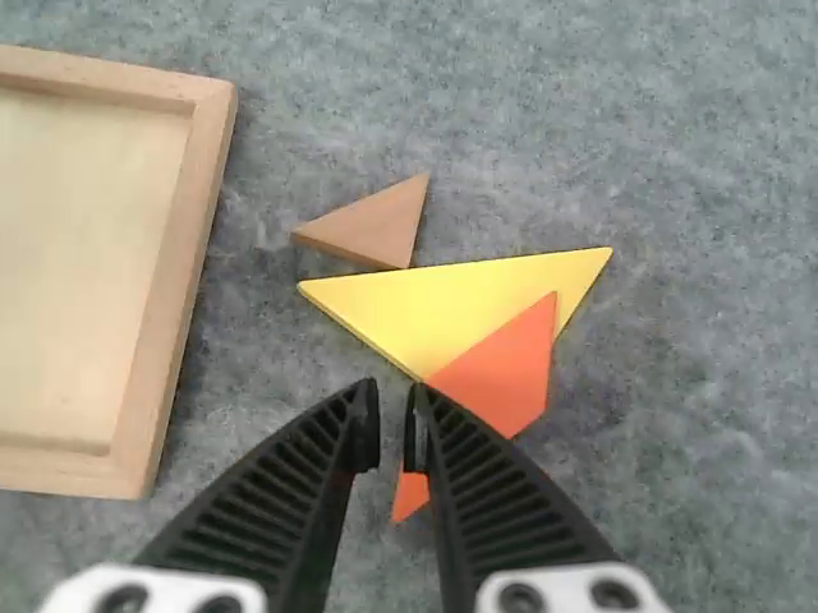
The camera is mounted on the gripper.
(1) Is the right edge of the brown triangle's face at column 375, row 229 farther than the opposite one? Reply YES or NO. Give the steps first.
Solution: Normal (right, down, forward): (0.21, -0.28, -0.94)
Result: YES
